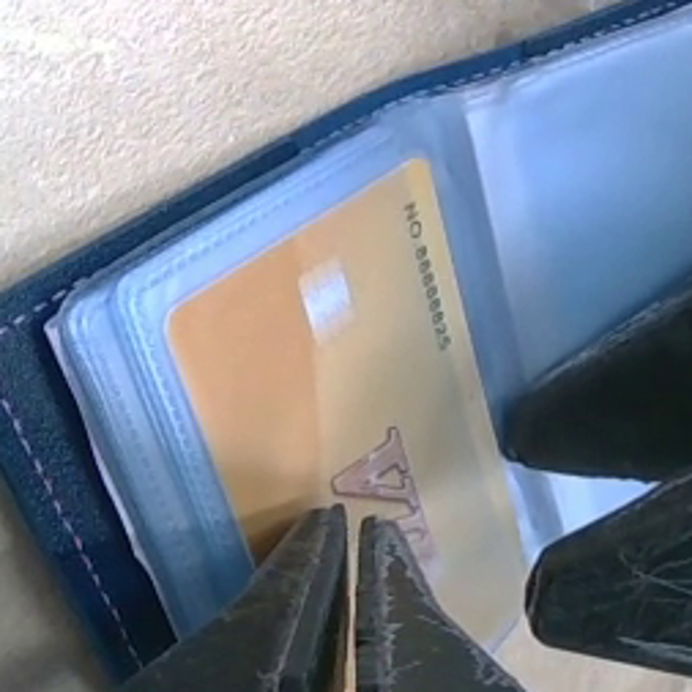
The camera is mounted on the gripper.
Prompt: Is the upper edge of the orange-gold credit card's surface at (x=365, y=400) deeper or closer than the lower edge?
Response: Closer.

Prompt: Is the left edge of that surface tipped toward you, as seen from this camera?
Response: Yes.

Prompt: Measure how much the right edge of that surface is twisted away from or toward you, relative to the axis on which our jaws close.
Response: 44 degrees away.

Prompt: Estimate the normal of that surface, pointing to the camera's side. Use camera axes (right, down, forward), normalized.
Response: (0.67, 0.11, -0.73)

